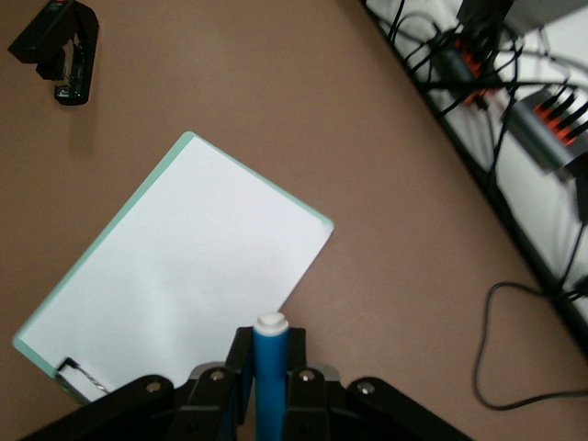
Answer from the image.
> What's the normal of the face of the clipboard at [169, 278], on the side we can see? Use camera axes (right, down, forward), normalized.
x=-0.02, y=-0.28, z=-0.96
